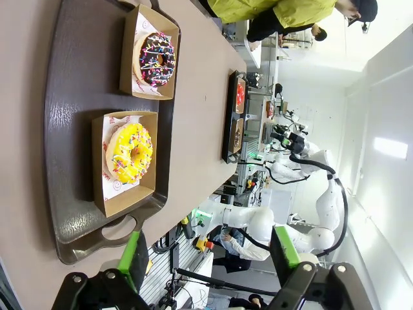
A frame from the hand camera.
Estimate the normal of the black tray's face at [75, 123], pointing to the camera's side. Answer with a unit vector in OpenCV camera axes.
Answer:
x=0.92, y=0.14, z=-0.35
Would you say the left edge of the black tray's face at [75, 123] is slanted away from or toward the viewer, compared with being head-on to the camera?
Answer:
Toward
